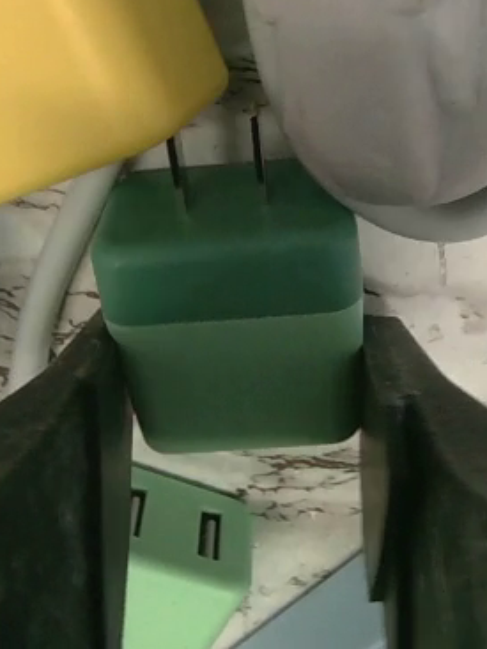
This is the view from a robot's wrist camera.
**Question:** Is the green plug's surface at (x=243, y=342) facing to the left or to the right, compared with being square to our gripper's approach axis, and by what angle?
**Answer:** 1° right

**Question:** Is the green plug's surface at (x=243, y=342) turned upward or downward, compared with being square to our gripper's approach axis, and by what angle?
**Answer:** 20° up

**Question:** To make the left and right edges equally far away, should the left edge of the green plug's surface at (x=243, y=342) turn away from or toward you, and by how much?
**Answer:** Turn it 1° toward me

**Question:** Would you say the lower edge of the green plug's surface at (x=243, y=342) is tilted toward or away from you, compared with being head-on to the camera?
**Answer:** Away

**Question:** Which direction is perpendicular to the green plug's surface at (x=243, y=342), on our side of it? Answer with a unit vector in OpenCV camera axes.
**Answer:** (-0.02, 0.60, -0.80)

